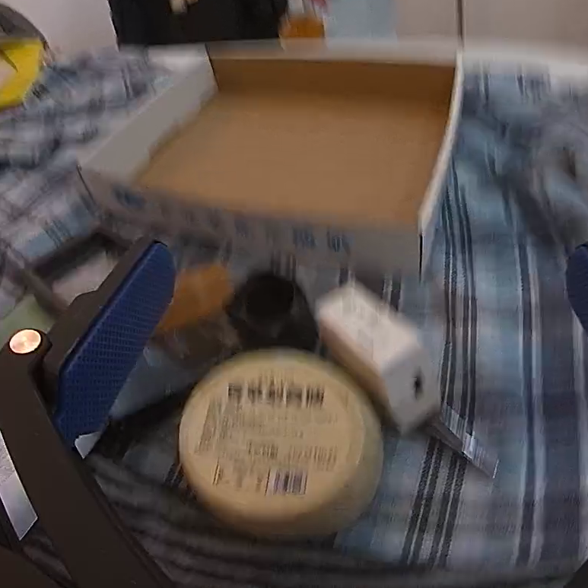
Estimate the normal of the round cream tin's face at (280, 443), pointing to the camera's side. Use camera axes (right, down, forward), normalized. (-0.18, -0.60, -0.78)
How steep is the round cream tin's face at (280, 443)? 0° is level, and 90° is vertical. 1 deg.
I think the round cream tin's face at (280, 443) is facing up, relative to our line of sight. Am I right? Yes.
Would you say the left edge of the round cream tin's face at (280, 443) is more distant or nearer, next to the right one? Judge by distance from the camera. More distant.
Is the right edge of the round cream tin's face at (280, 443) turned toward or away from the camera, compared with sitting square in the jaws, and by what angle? 5 deg toward the camera.
